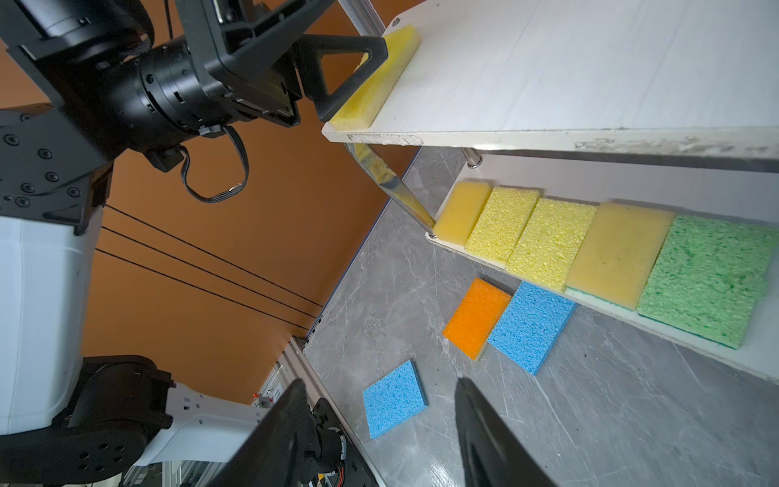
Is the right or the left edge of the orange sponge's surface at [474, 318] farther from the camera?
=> Left
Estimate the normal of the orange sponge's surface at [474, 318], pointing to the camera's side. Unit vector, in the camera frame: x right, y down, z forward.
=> (-0.58, -0.45, -0.68)
